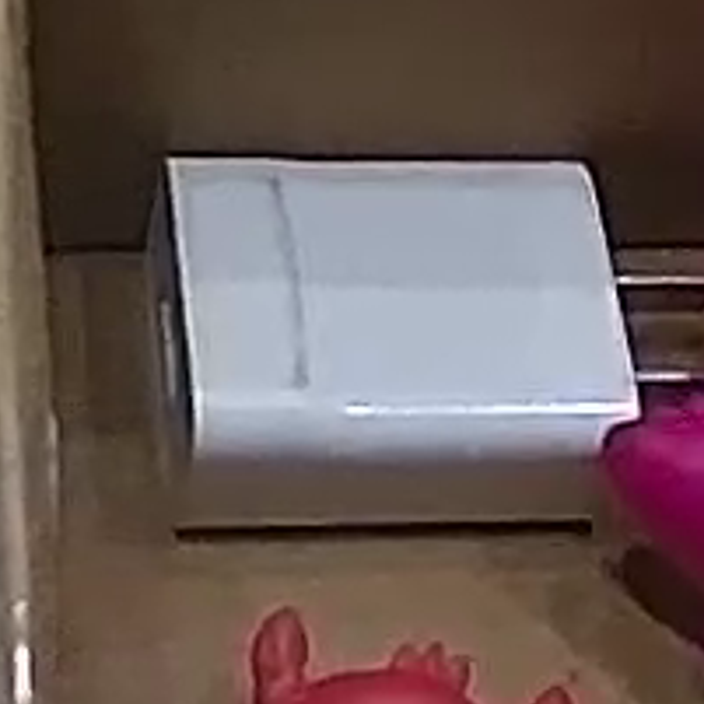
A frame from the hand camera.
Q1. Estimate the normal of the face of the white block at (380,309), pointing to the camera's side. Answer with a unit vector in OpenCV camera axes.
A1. (0.13, -0.49, -0.86)

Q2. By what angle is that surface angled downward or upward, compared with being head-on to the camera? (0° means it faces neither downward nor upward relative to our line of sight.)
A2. Upward by 31 degrees.

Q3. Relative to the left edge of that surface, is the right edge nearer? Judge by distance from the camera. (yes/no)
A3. No.

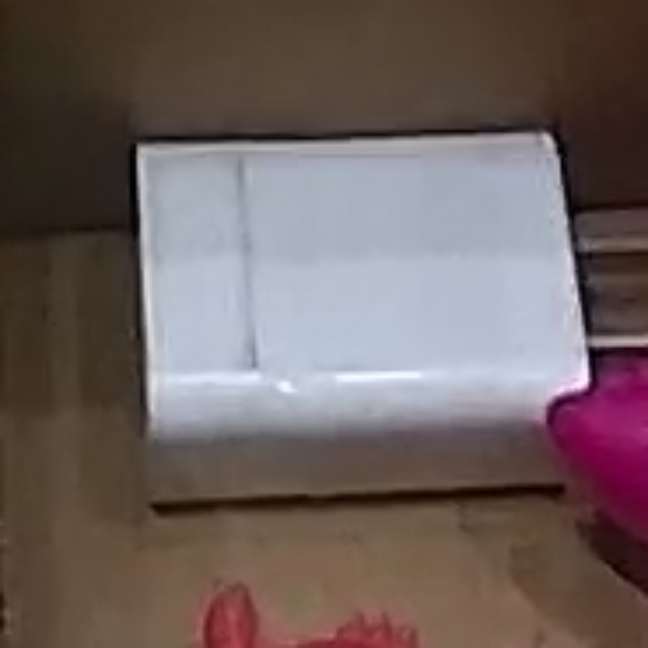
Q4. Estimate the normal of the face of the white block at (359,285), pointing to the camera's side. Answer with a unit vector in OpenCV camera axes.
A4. (0.02, -0.50, -0.87)

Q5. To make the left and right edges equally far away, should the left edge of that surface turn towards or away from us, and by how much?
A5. Turn it away from us by 2 degrees.

